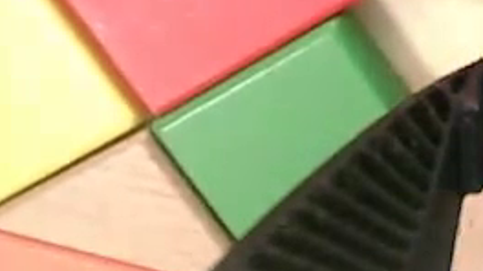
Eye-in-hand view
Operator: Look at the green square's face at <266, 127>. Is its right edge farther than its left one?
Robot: no
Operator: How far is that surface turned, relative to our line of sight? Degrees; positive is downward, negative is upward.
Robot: 28
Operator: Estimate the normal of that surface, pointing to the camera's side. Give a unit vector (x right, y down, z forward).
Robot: x=-0.30, y=0.45, z=-0.84
